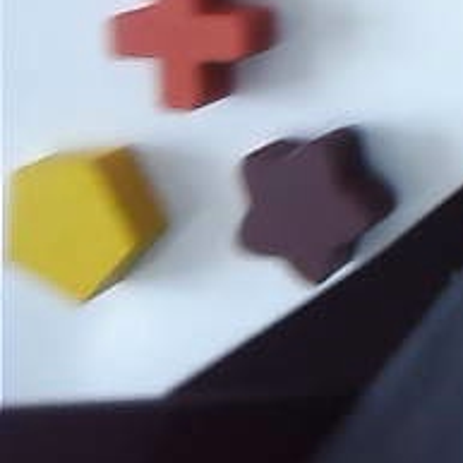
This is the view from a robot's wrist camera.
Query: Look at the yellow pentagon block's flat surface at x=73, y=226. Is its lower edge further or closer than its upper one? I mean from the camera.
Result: Further.
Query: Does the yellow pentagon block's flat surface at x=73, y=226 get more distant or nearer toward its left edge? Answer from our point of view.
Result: More distant.
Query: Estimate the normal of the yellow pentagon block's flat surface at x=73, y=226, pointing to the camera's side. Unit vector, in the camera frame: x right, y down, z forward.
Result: x=-0.51, y=0.31, z=-0.80
